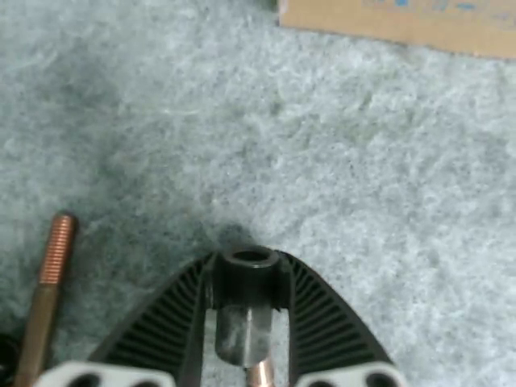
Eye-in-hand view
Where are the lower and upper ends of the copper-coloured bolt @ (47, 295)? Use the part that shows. (27, 386) and (66, 214)
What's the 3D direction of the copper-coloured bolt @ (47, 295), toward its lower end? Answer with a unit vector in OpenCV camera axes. x=-0.10, y=0.96, z=-0.25
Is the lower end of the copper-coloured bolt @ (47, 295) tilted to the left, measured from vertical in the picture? yes
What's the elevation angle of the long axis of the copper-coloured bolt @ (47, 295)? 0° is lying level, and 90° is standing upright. 4 degrees
